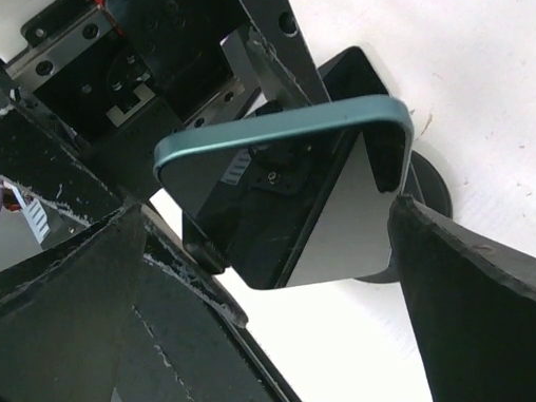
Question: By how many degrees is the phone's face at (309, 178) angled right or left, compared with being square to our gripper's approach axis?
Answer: 5° right

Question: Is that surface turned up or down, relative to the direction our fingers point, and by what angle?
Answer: 6° down

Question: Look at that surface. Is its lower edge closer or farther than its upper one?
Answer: Farther

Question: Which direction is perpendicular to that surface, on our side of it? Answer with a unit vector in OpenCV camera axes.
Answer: (0.08, 0.88, -0.46)

